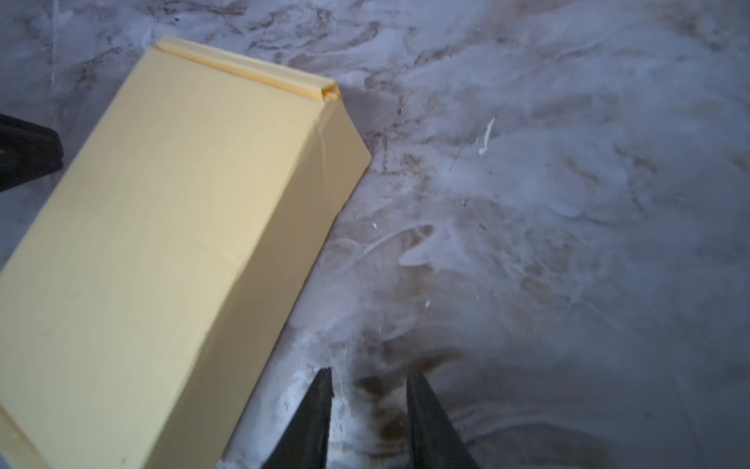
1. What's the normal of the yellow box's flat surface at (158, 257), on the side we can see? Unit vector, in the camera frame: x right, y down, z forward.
x=-0.18, y=-0.25, z=-0.95
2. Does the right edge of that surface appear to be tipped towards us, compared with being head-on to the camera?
yes
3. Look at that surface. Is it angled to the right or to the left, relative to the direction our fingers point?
left
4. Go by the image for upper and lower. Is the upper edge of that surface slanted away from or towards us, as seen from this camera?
away
